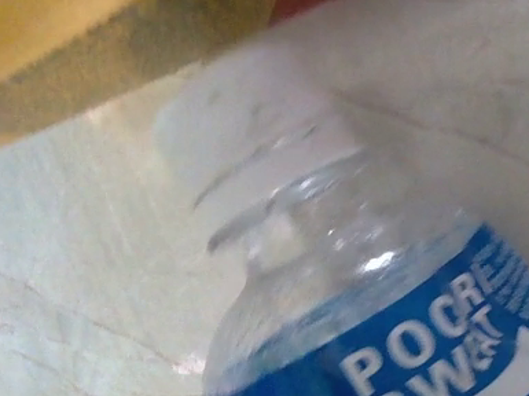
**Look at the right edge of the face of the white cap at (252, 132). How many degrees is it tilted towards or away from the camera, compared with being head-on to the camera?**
Towards by 25°.

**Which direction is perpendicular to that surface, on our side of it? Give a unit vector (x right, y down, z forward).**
x=-0.40, y=0.11, z=-0.91

